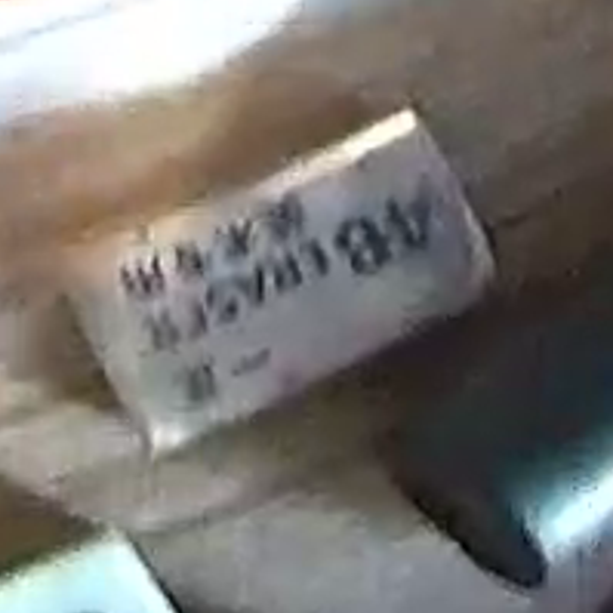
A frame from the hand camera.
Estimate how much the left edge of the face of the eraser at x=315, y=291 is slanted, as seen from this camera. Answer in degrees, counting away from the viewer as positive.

-11

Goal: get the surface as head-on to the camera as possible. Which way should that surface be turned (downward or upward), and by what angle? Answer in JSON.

{"turn": "up", "degrees": 1}

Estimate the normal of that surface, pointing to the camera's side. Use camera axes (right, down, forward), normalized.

[0.19, 0.03, -0.98]

